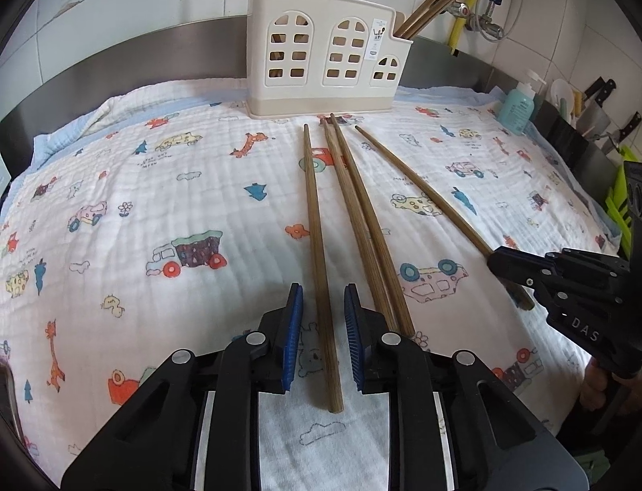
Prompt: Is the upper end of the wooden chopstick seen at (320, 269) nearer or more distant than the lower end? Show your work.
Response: Ends: upper (305, 124); lower (336, 413)
Axis, lower to upper (right, down, forward): [-0.09, -0.83, 0.56]
Result: more distant

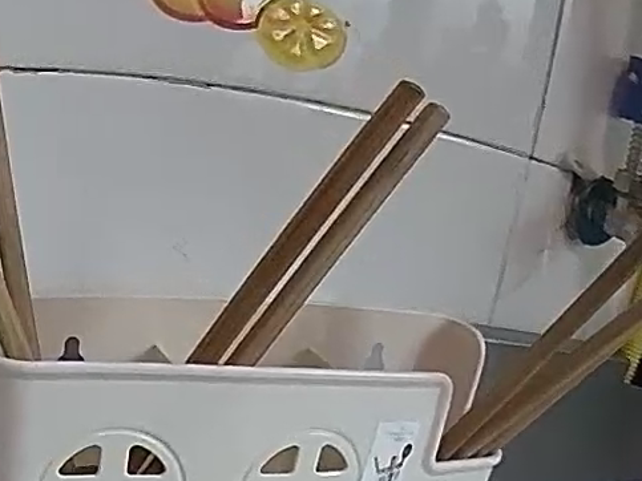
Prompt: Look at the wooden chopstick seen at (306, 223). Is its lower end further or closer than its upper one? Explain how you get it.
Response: Ends: lower (198, 367); upper (416, 84)
Axis, upper to lower (right, down, forward): [-0.59, 0.79, 0.16]
Result: further

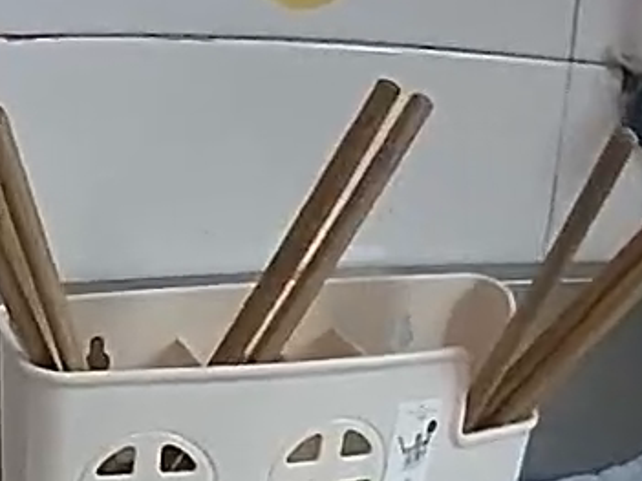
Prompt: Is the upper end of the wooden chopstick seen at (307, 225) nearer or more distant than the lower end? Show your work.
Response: Ends: upper (393, 81); lower (220, 368)
Axis, lower to upper (right, down, forward): [0.50, -0.82, -0.28]
Result: nearer

